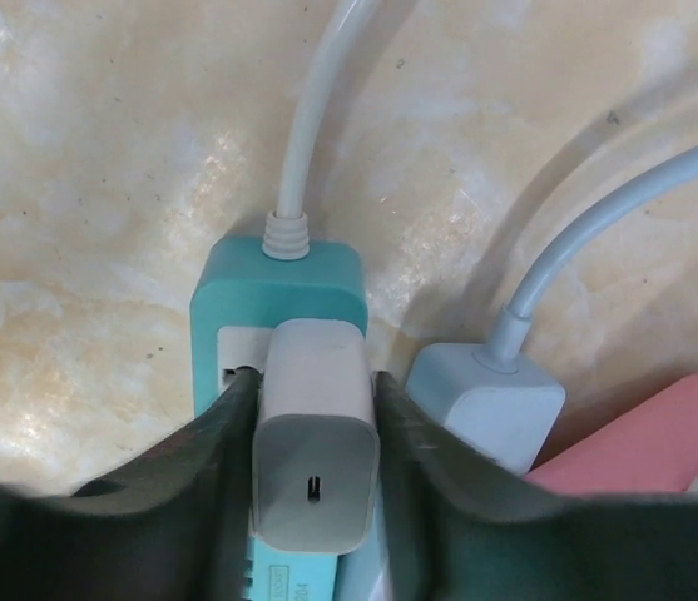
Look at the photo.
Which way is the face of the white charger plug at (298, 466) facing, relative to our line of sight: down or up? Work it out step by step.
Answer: Normal (right, down, forward): x=0.03, y=0.40, z=-0.91
Result: down
